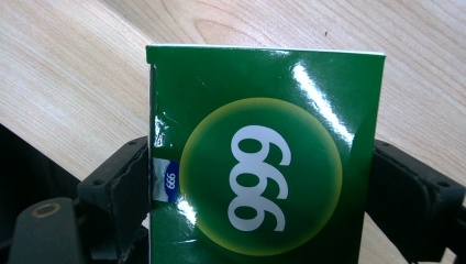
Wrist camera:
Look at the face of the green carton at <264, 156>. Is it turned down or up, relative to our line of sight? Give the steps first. Normal (right, down, forward): [-0.04, 0.13, -0.99]
Result: down
